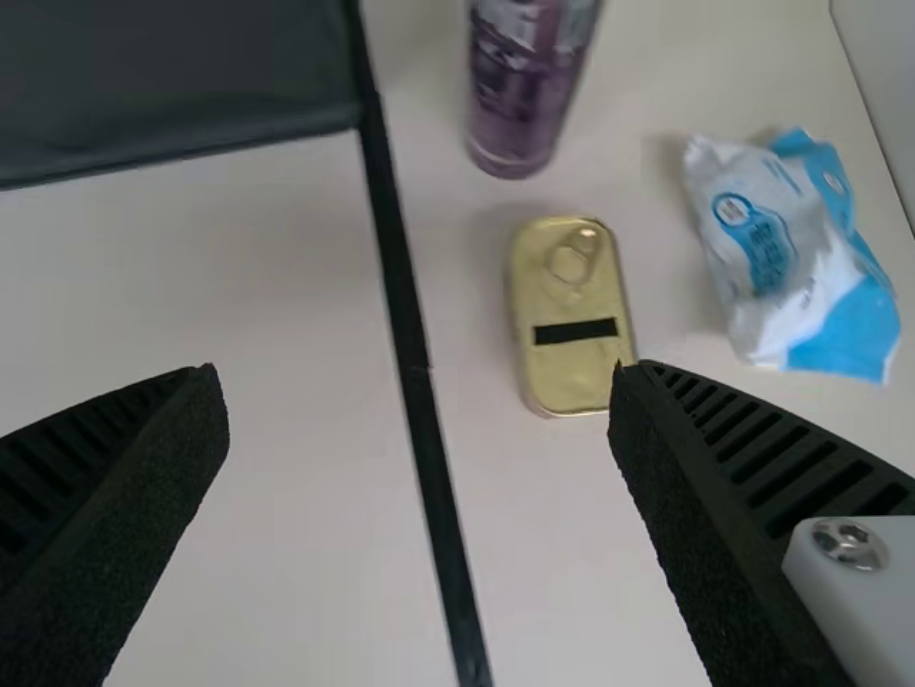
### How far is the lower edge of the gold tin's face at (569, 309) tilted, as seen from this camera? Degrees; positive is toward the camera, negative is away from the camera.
11

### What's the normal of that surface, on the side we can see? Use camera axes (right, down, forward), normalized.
x=0.01, y=-0.14, z=-0.99

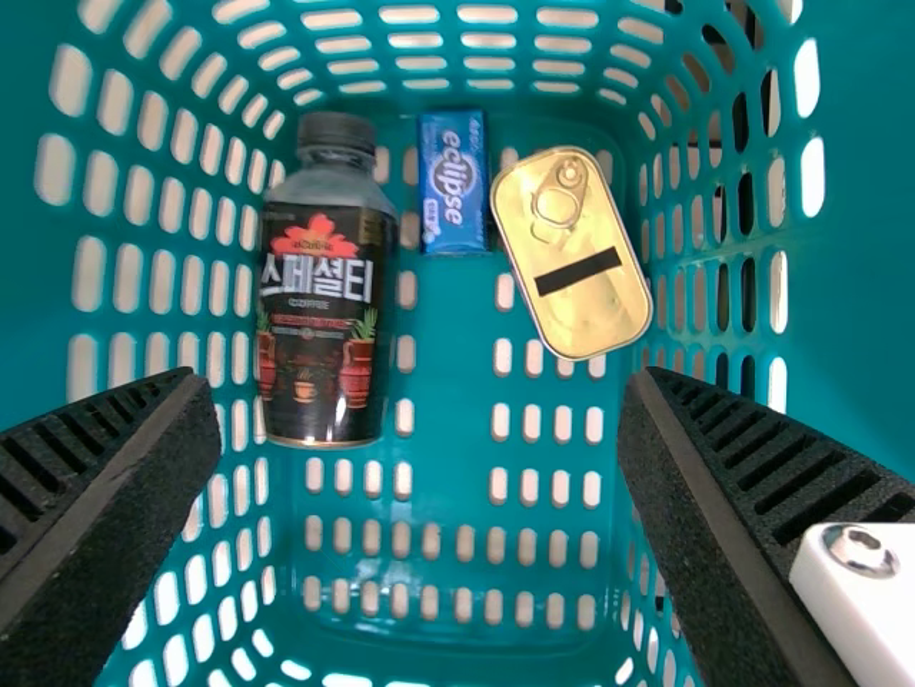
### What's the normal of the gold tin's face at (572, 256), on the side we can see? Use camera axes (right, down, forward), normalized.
x=-0.06, y=0.04, z=-1.00

